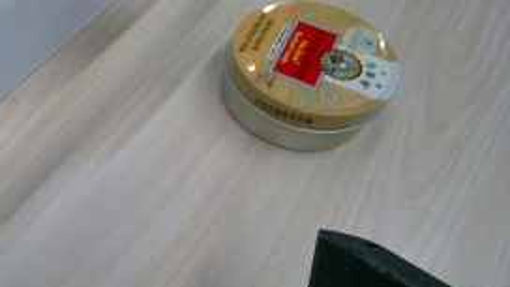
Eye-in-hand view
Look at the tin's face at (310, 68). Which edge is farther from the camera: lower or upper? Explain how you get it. Normal (right, down, forward): x=0.29, y=-0.60, z=-0.75
Result: Upper
